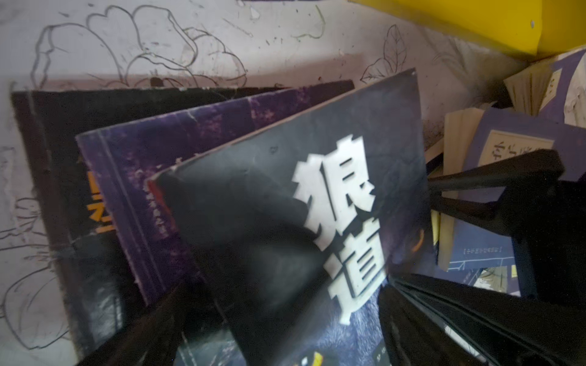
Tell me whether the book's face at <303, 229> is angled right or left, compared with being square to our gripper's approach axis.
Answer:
right
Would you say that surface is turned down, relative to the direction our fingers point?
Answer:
no
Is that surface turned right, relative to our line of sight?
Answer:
yes
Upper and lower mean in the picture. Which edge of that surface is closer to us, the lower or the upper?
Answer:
upper
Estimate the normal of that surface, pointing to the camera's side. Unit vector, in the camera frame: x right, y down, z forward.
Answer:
(0.53, 0.12, -0.84)
